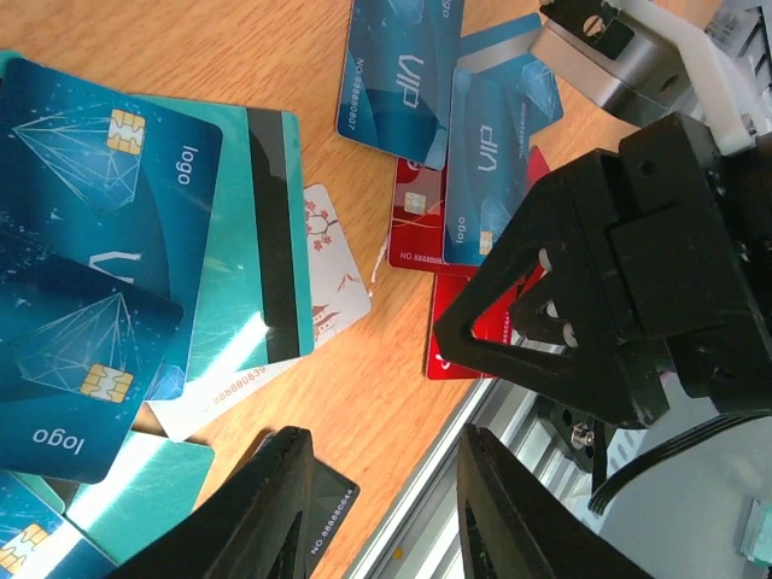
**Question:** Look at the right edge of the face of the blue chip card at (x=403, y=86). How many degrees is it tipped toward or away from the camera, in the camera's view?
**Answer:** 40° away.

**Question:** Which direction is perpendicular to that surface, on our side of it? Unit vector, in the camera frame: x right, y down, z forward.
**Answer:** [0.59, 0.08, -0.80]

